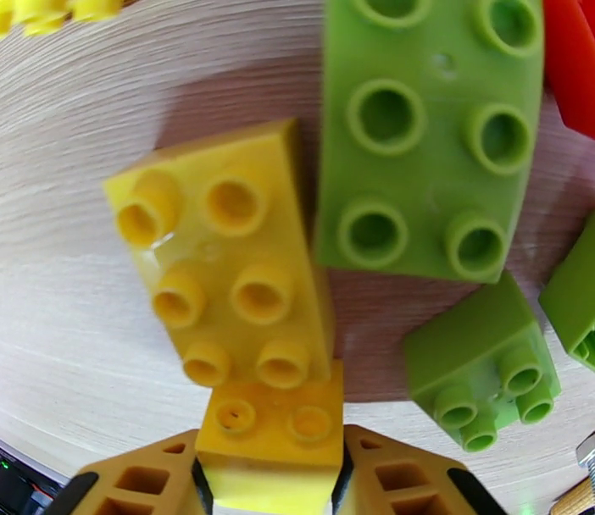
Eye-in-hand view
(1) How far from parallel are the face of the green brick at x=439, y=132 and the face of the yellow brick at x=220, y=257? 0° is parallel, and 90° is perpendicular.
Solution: 4 deg
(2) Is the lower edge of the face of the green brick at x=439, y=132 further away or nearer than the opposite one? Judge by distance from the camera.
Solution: Further away
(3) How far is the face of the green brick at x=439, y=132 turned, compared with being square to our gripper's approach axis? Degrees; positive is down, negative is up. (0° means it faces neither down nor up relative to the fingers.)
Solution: 4
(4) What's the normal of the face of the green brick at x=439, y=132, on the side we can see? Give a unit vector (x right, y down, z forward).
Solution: [-0.17, 0.49, -0.86]
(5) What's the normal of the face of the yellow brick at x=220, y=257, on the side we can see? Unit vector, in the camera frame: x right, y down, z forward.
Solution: [-0.10, 0.47, -0.88]
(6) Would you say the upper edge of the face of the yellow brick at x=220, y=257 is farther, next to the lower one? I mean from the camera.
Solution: No
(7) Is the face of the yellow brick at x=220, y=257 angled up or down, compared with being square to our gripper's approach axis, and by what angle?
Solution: 3 deg down
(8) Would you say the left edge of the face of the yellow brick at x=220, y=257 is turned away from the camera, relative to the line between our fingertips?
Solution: Yes
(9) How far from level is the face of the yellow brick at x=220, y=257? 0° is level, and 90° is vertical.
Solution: 3 deg
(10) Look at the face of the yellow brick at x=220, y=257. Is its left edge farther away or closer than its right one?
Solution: Farther away
